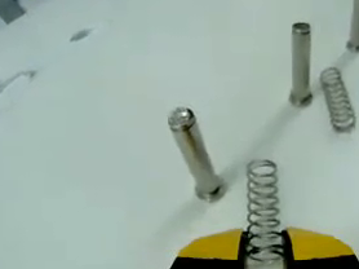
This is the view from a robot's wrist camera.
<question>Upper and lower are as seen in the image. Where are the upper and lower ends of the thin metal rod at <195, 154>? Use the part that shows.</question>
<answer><177, 108> and <214, 200></answer>
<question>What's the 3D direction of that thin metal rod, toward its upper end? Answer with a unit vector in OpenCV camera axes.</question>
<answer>x=-0.28, y=-0.67, z=-0.69</answer>
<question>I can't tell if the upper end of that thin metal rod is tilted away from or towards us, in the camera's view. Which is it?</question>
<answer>Towards us</answer>
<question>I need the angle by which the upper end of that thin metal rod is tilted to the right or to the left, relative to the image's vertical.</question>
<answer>22° to the left</answer>
